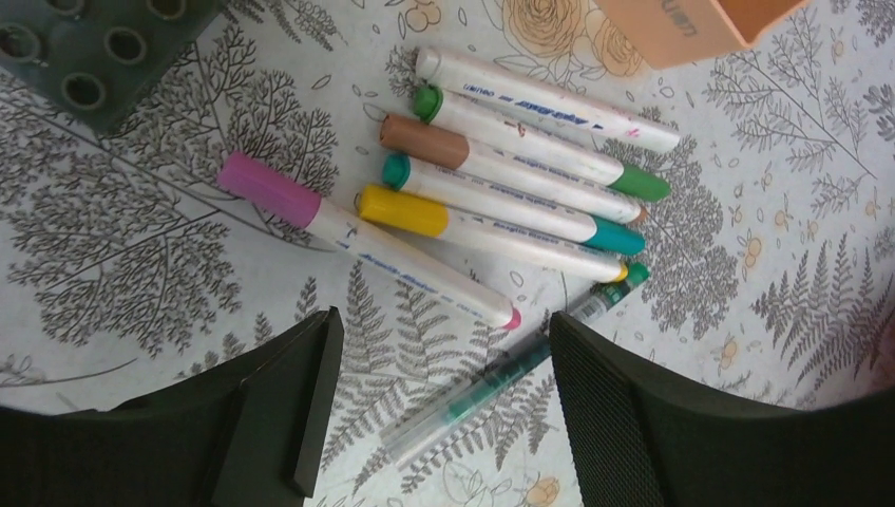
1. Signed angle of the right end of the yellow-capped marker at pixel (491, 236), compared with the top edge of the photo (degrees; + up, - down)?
-15
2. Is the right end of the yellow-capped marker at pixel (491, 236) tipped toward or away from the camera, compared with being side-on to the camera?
away
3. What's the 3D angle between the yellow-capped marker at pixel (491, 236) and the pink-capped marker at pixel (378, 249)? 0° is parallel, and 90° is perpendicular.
14°
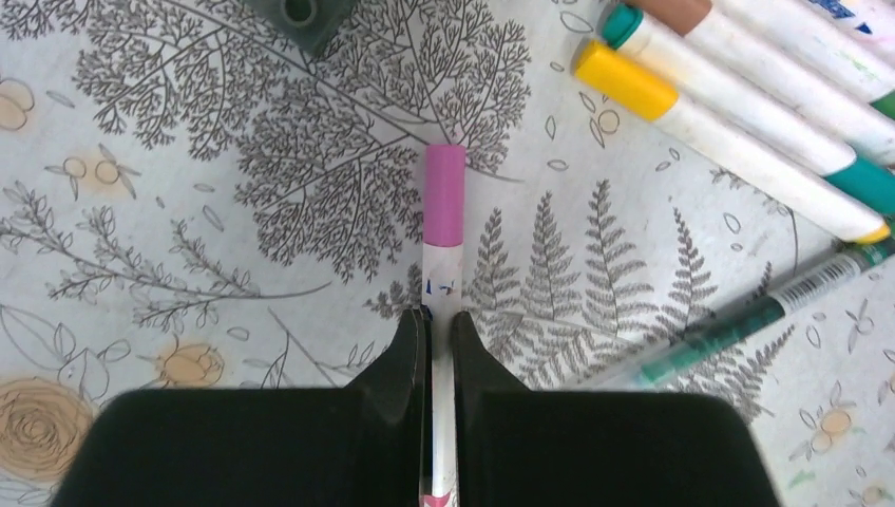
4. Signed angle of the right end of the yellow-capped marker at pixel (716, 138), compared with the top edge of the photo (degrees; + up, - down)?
-32
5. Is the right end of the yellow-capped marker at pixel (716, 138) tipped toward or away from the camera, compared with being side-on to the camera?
away
